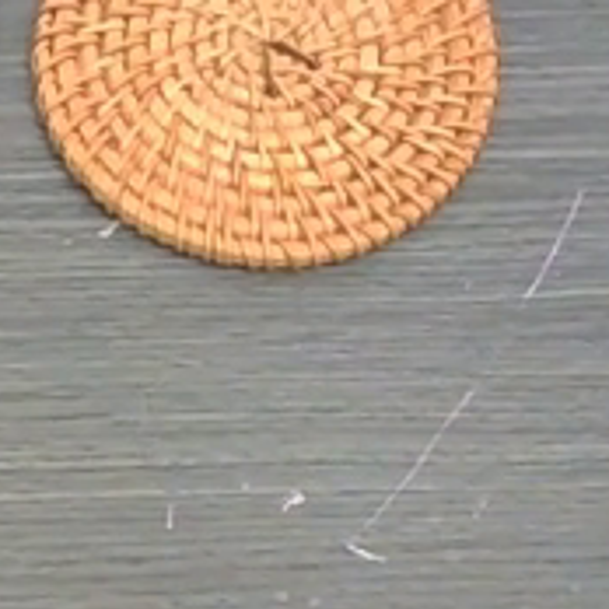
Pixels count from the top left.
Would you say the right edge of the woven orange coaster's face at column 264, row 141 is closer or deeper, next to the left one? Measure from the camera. deeper
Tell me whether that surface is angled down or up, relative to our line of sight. up
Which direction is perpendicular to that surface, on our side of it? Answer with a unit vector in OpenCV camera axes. x=0.25, y=-0.46, z=-0.85
